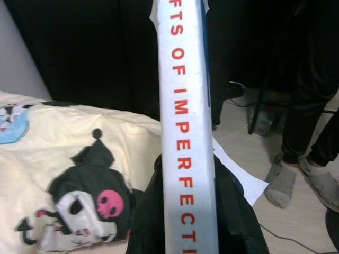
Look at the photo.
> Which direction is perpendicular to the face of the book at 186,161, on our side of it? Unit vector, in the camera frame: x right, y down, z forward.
[-0.19, -0.12, -0.97]
